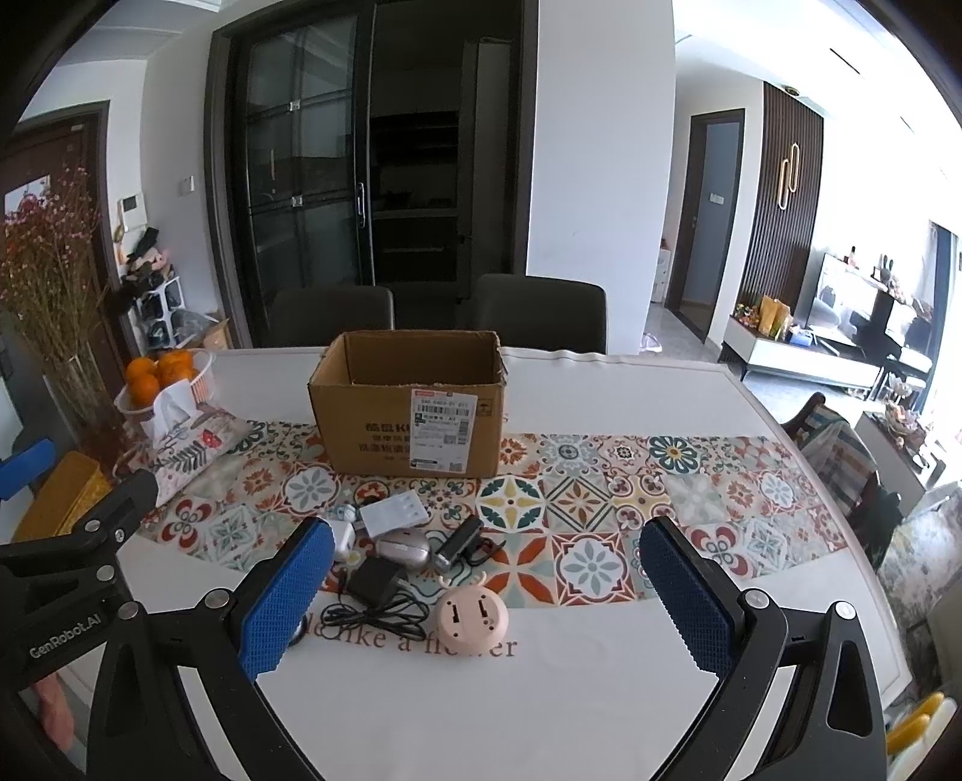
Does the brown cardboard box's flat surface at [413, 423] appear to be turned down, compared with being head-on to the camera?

yes

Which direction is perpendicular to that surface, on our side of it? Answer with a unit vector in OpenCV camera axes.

[-0.02, 0.54, -0.84]

